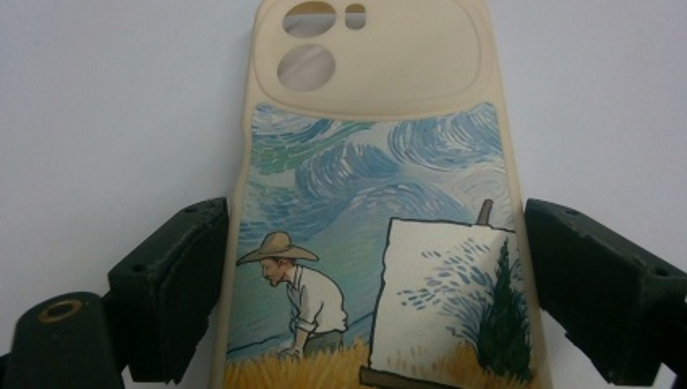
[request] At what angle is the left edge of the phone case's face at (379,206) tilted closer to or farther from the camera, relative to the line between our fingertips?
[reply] Farther from the camera by 1°.
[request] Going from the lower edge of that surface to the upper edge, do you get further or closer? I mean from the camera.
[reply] Further.
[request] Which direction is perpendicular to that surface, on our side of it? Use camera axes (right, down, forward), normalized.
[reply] x=-0.02, y=-0.34, z=-0.94
